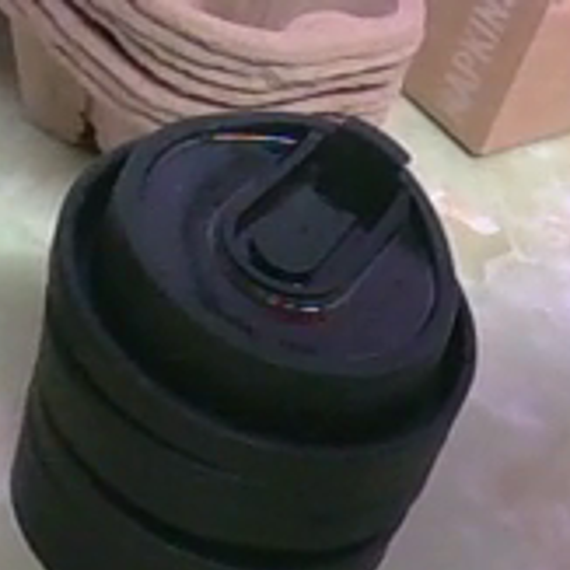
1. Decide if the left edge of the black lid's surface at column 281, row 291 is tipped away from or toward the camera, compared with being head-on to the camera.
Toward the camera.
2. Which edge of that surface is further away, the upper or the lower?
The upper edge.
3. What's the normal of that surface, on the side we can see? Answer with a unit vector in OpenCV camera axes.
x=0.31, y=-0.67, z=-0.67
